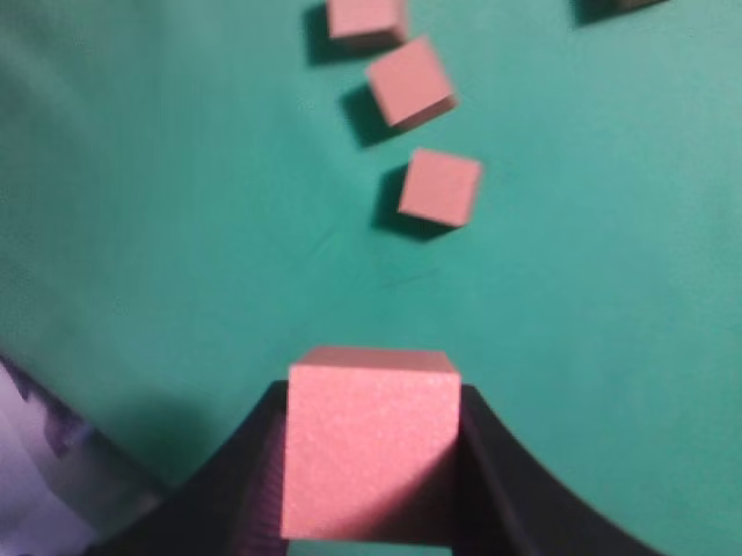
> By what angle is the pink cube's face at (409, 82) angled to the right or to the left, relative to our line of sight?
13 degrees to the left
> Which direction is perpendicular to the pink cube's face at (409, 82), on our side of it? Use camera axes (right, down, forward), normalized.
[-0.29, 0.10, -0.95]
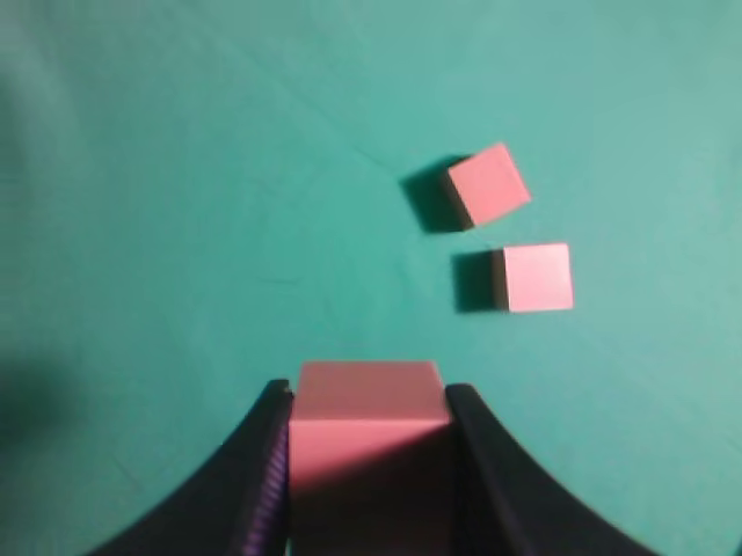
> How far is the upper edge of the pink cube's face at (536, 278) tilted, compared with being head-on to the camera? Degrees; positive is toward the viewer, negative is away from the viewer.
2
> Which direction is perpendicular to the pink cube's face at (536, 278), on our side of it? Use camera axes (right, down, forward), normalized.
[-0.03, 0.03, -1.00]
